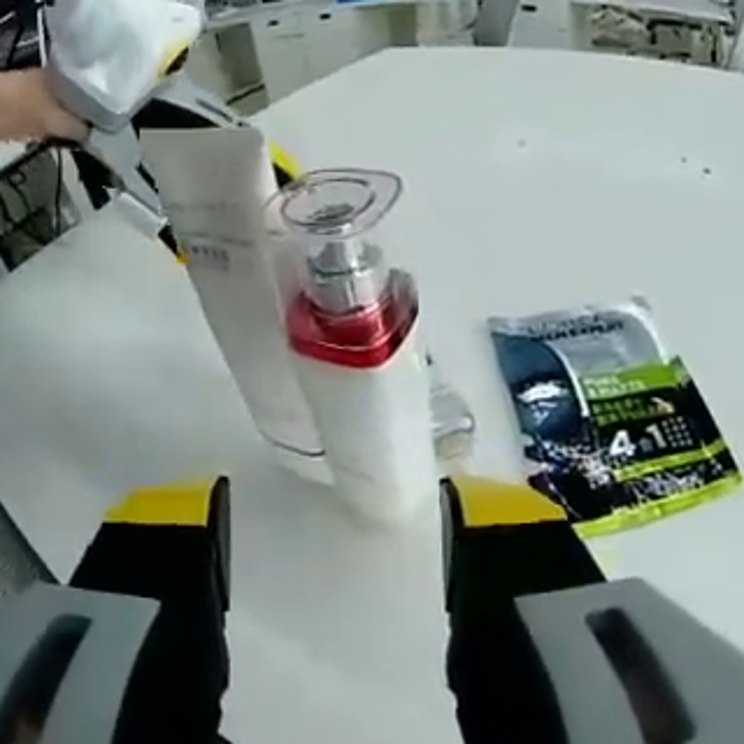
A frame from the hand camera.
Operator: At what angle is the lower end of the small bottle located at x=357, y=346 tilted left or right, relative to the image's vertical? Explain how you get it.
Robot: Ends: lower x=399, y=519; upper x=314, y=172
Result: 14 degrees right.
